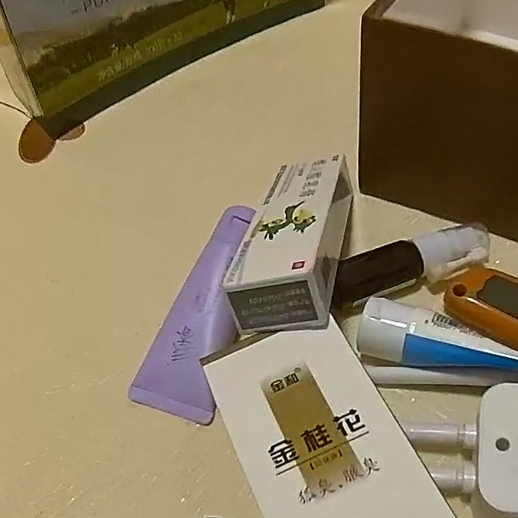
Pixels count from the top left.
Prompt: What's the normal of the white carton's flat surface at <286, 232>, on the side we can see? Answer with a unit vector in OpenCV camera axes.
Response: [-0.31, -0.83, -0.46]

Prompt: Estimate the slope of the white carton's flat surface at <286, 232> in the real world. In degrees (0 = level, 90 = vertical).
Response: 24 degrees.

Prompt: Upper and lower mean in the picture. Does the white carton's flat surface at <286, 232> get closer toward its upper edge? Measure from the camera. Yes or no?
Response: No.

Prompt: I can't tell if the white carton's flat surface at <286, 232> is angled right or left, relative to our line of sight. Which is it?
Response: Left.

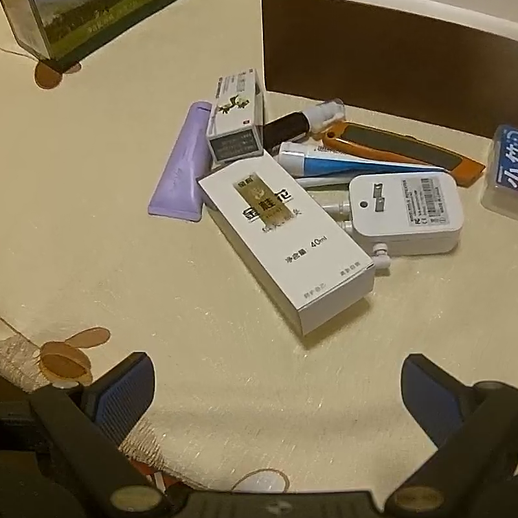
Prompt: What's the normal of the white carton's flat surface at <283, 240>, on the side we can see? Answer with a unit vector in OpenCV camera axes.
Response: [-0.16, -0.56, -0.81]

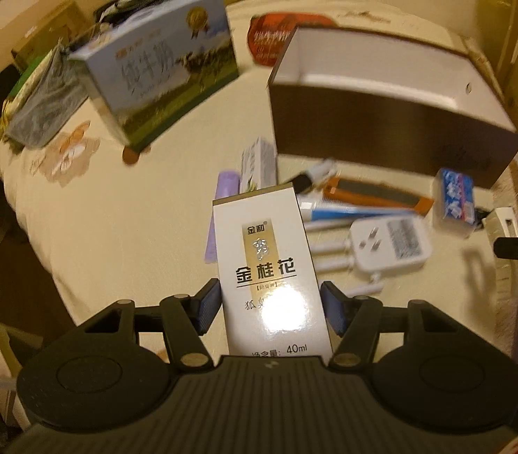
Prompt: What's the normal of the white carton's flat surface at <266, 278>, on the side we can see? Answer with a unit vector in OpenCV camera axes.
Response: [-0.20, -0.42, -0.88]

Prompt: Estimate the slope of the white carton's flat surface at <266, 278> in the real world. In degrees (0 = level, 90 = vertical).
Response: 4 degrees.

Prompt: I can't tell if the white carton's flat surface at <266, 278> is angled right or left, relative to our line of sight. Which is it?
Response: Left.

